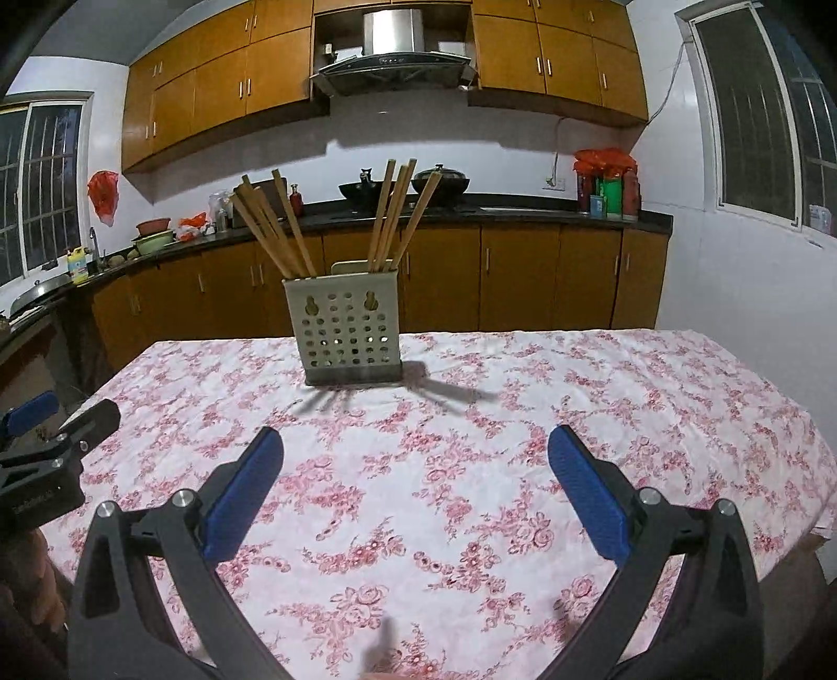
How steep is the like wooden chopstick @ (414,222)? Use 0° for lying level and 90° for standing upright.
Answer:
59 degrees
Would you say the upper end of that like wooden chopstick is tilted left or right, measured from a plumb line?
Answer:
right
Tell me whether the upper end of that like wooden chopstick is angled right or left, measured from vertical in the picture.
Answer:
right
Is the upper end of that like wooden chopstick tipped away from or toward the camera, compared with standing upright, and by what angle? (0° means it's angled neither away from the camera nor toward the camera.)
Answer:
22 degrees toward the camera
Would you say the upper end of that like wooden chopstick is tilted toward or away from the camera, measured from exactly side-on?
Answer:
toward the camera
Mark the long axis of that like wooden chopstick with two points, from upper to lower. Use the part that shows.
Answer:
(437,171) and (391,273)
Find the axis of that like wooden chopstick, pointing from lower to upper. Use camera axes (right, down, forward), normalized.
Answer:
(0.38, -0.64, -0.67)
